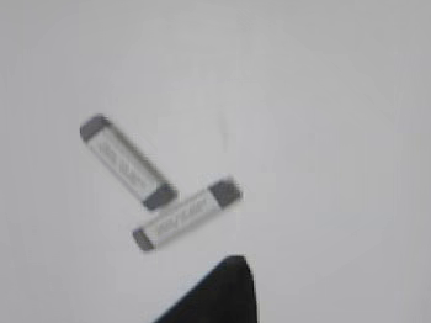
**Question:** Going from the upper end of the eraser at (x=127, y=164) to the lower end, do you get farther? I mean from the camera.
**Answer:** no

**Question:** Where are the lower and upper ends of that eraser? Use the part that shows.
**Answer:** (x=165, y=206) and (x=87, y=121)

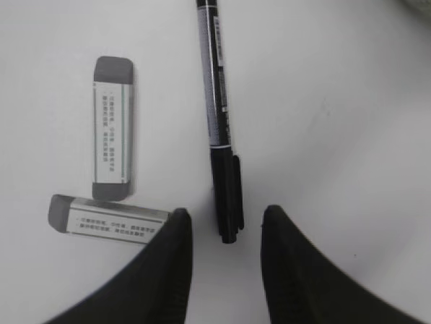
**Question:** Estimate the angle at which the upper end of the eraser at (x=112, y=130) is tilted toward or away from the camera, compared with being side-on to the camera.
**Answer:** toward the camera by 6 degrees

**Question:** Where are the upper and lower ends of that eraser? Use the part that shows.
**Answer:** (x=113, y=56) and (x=110, y=200)

